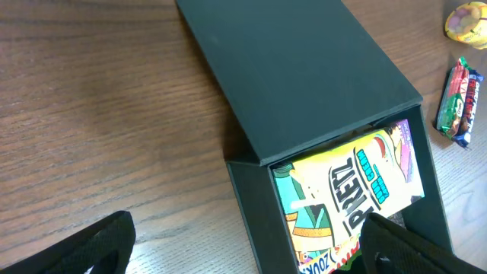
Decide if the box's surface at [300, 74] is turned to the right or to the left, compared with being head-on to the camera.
right
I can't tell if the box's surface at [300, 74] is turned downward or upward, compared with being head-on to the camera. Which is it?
up
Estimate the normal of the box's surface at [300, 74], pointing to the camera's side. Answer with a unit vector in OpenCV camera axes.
[0.21, -0.45, -0.87]
